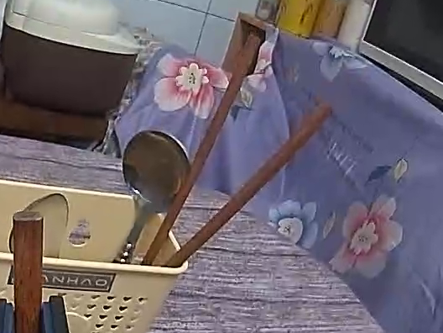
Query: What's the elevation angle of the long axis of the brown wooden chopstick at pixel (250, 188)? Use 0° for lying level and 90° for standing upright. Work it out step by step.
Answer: Ends: upper (328, 105); lower (168, 268)
Axis, lower to upper (right, down, forward): (0.70, -0.70, -0.13)
Up: (0.35, -0.87, -0.35)
Result: 64 degrees
